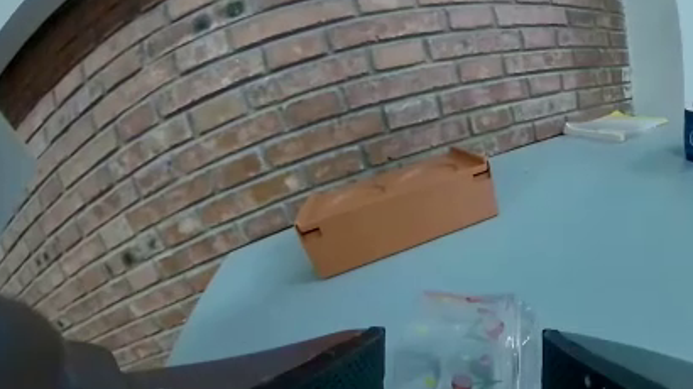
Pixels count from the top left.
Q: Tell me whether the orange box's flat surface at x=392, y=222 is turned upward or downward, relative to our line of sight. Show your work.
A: Normal (right, down, forward): (-0.07, 0.26, -0.96)
Result: downward
